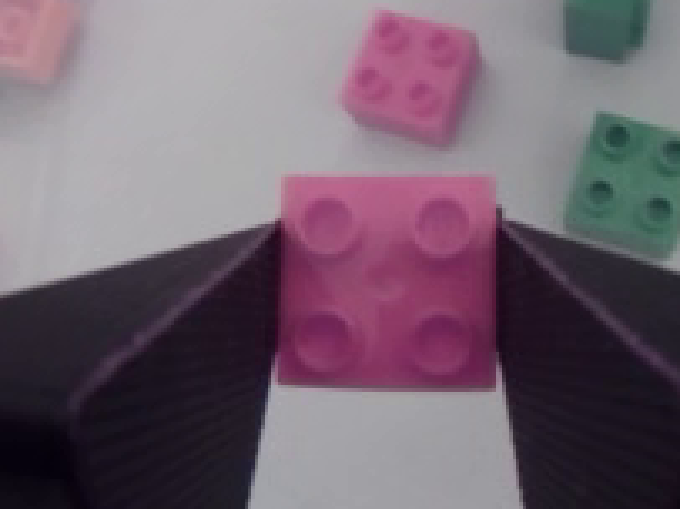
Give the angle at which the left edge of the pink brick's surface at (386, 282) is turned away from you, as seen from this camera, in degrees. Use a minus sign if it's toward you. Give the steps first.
Normal (right, down, forward): (-0.10, -0.03, -0.99)
Result: 2

